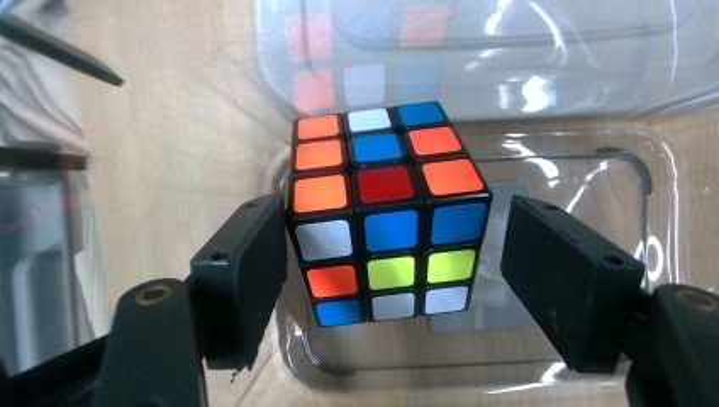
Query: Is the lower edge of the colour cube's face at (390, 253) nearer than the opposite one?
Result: No.
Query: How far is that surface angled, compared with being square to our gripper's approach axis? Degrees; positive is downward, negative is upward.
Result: 21
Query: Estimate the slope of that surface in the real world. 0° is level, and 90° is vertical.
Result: 37 deg.
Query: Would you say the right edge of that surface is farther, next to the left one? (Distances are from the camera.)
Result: Yes.
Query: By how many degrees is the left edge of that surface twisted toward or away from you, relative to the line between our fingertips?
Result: Toward by 4 deg.
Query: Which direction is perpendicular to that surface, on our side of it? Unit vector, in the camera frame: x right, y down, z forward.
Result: [0.08, 0.63, -0.78]
